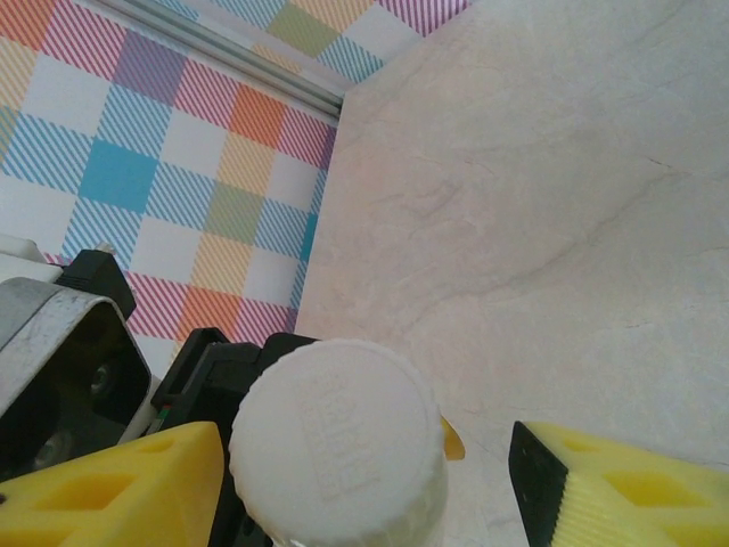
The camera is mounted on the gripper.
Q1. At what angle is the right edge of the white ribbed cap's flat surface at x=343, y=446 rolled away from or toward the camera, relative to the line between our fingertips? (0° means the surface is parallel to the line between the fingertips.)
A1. 7 degrees toward

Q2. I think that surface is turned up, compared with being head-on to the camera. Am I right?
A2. yes

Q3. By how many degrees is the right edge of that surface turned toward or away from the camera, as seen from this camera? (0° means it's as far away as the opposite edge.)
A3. 10 degrees toward

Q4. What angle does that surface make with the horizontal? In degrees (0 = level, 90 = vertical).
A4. 49 degrees

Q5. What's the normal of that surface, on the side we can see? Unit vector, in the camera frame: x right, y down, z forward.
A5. (-0.12, -0.66, -0.74)

